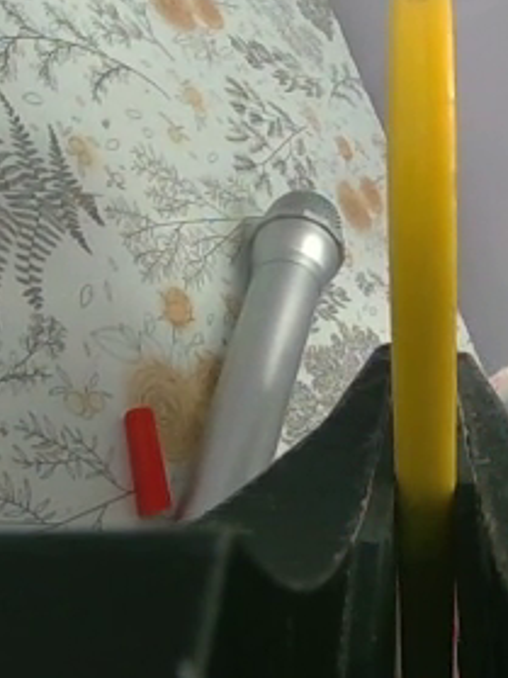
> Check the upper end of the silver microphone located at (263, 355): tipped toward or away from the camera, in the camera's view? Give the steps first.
Ends: upper (313, 192); lower (210, 525)
Axis, lower to upper (right, down, forward): (0.22, -0.69, 0.69)
Result: away
